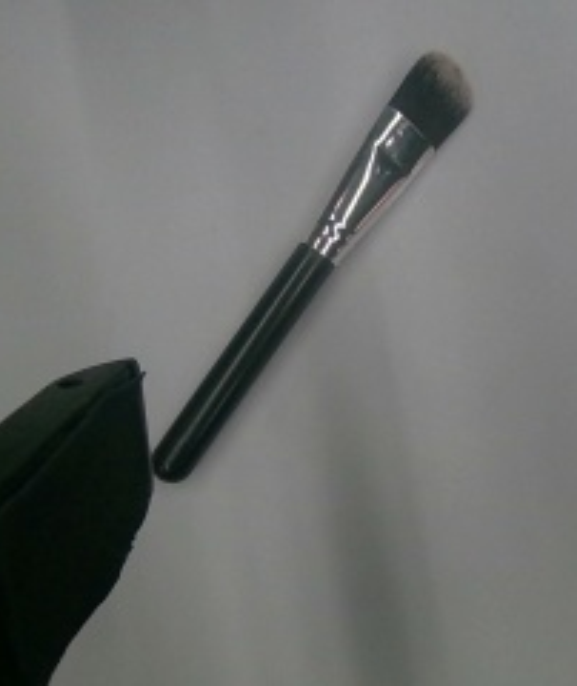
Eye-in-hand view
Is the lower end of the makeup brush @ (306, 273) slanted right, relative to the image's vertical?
no
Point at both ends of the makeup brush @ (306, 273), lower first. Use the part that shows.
(159, 477) and (458, 65)
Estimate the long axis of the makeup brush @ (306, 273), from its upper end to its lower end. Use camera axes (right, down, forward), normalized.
(-0.58, 0.81, -0.02)
